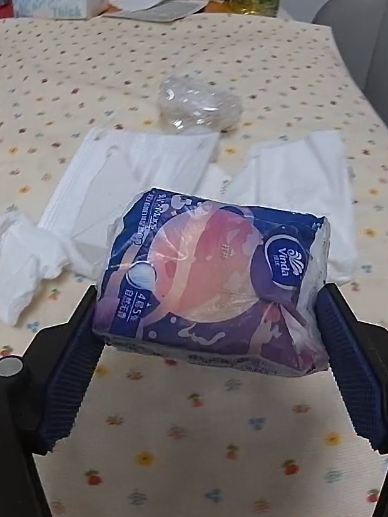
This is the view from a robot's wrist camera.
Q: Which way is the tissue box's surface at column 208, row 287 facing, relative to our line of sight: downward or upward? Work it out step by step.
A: Normal (right, down, forward): x=-0.04, y=-0.43, z=-0.90
Result: Up.
